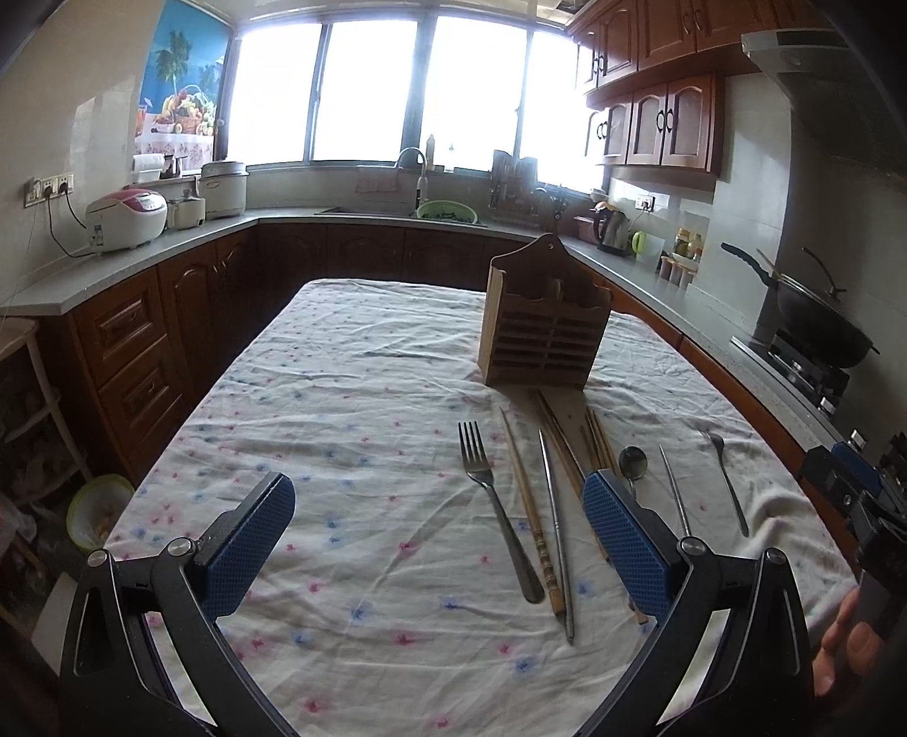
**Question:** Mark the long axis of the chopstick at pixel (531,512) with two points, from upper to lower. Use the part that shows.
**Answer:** (499,407) and (559,616)

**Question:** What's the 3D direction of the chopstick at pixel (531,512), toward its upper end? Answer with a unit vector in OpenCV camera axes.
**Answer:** [-0.09, -0.51, 0.85]

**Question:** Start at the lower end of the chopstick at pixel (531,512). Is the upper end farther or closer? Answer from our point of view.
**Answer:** Farther

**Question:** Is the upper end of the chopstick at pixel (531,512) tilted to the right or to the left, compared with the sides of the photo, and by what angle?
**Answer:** Left by 16°

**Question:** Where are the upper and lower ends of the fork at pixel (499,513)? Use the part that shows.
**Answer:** (459,422) and (539,602)

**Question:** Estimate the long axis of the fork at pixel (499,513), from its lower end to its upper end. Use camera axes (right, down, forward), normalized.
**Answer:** [-0.27, -0.51, 0.82]

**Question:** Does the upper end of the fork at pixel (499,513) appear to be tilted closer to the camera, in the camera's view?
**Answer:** Nope

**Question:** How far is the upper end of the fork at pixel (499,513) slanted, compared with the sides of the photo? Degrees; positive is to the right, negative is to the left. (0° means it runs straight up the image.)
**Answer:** -24

